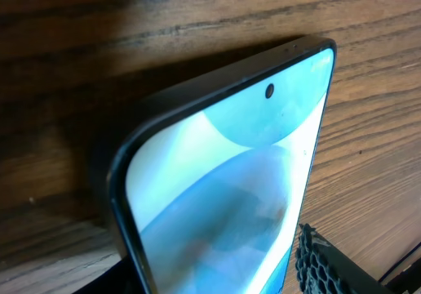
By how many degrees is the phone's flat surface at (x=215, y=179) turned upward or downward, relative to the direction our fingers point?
7 deg downward

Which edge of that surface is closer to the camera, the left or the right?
the left edge

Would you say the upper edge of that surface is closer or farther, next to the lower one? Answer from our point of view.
closer

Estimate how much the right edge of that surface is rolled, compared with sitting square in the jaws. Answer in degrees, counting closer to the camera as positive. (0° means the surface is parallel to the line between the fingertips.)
-42

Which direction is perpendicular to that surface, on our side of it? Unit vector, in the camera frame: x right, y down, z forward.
x=0.59, y=0.41, z=-0.69

